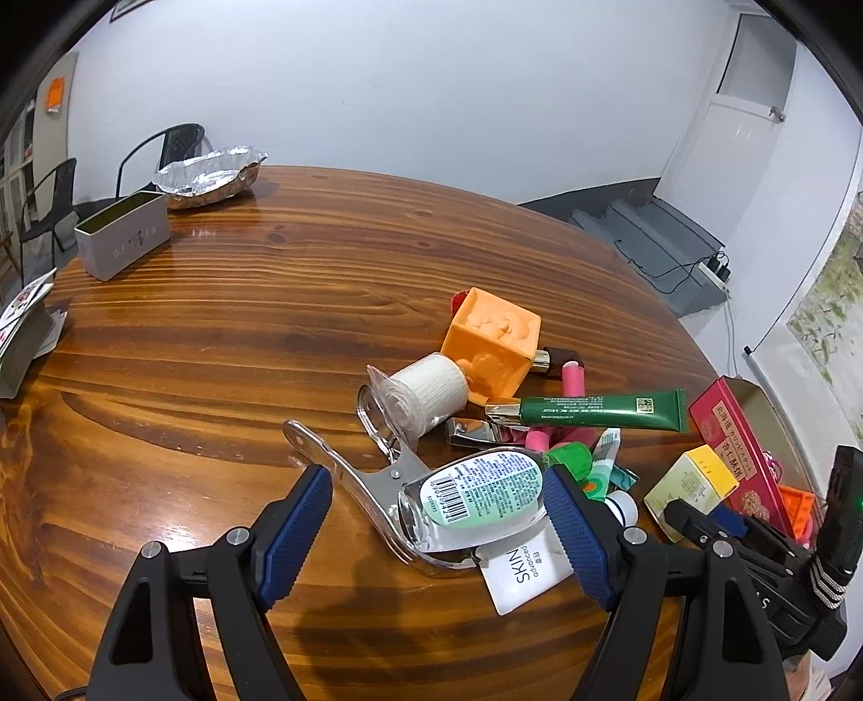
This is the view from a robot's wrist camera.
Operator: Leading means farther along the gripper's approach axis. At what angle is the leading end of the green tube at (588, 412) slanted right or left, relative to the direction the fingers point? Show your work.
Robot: Ends: left (485, 411); right (689, 410)
Axis, right to left (right, down, forward): [-0.86, 0.07, 0.51]
Fingers: [0.00, -0.18, 0.98]
Result: 60 deg left
